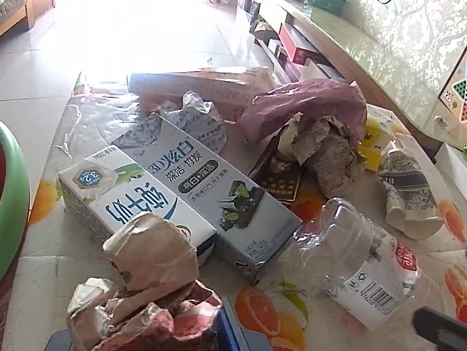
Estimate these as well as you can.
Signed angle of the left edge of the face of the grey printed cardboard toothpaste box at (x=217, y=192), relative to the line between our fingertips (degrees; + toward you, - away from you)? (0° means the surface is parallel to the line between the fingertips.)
-7

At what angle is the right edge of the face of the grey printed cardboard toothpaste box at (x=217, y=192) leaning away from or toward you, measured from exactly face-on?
Away by 3 deg

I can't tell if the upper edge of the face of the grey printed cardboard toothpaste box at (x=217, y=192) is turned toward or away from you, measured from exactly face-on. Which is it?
Away

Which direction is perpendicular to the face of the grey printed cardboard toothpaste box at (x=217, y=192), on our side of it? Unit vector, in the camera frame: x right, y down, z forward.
x=0.09, y=-0.60, z=-0.79

